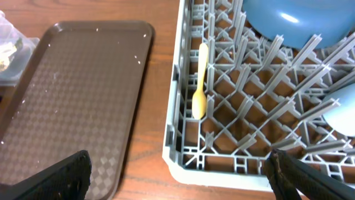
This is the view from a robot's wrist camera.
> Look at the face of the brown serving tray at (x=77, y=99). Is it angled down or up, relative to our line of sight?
up
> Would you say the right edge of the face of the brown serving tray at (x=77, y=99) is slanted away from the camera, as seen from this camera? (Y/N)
N
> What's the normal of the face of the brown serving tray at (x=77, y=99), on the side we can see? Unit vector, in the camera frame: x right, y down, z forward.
x=-0.12, y=-0.37, z=-0.92
